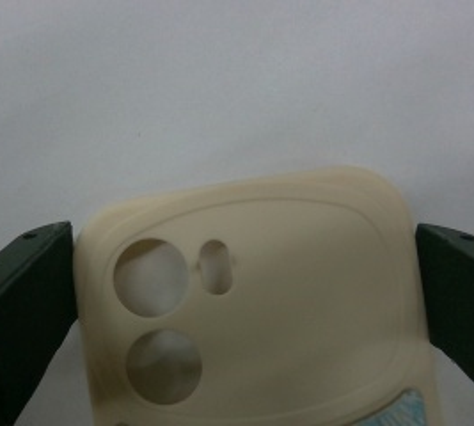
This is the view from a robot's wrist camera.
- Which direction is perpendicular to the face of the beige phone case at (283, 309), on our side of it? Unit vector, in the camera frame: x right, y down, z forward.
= x=0.04, y=0.02, z=-1.00
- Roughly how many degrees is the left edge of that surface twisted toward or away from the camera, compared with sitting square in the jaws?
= Away by 2 degrees.
